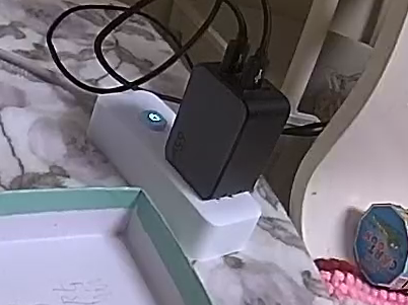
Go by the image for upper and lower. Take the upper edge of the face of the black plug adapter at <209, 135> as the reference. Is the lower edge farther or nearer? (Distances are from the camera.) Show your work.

Normal (right, down, forward): x=-0.68, y=0.15, z=-0.72
Result: farther

